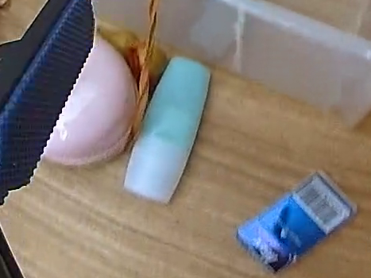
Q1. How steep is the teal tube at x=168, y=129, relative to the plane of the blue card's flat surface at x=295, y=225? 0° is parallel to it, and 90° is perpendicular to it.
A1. 1°.

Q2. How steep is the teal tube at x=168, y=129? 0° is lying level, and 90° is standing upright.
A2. 1°.

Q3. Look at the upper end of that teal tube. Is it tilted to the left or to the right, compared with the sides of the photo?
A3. To the right.

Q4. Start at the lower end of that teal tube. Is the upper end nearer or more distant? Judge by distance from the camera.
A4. More distant.

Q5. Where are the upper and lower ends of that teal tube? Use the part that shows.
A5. x=191, y=59 and x=145, y=198

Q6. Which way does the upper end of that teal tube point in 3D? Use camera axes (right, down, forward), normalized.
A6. (0.28, -0.92, 0.28)

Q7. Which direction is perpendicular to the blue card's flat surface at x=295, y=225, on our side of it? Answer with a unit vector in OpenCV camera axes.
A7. (-0.01, -0.27, -0.96)

